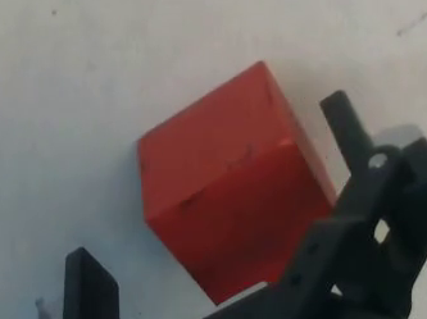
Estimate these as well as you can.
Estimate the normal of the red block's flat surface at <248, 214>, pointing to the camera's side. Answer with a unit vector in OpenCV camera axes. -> (0.11, 0.50, -0.86)
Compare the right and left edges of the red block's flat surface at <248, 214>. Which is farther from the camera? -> right
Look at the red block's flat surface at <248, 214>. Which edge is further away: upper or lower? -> lower
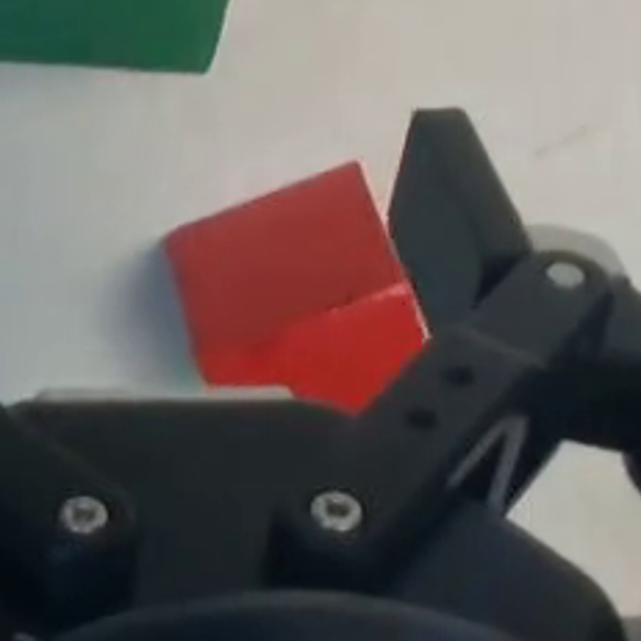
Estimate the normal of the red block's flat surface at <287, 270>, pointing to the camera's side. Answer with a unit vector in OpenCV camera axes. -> (-0.25, -0.68, -0.69)
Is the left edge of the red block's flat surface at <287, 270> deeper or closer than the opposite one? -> deeper
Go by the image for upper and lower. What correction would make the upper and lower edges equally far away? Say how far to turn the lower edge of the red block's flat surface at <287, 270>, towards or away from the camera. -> turn it away from the camera by 46 degrees
